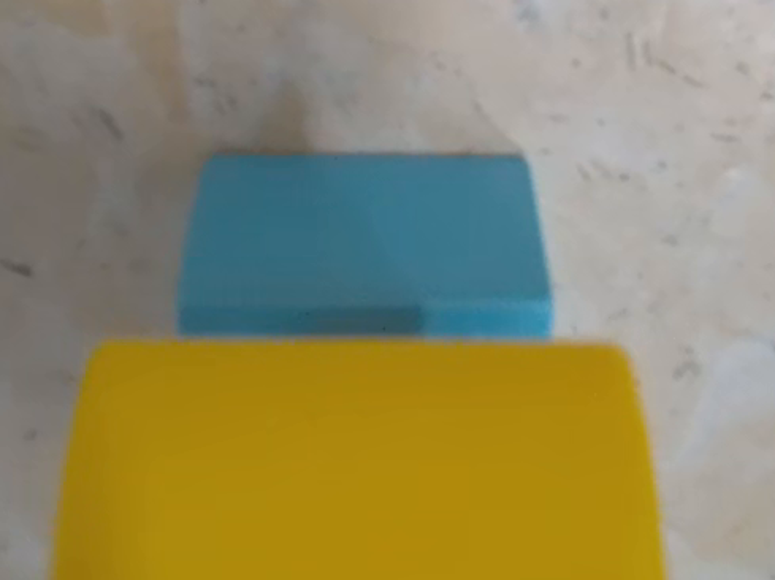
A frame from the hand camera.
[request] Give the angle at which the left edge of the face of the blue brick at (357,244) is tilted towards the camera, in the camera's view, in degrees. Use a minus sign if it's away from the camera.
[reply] 4
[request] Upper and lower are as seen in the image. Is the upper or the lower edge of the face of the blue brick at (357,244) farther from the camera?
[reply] upper
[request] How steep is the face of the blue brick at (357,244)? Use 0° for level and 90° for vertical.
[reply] 88°
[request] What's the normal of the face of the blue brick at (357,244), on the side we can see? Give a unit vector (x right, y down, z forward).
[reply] (0.06, -0.74, -0.67)
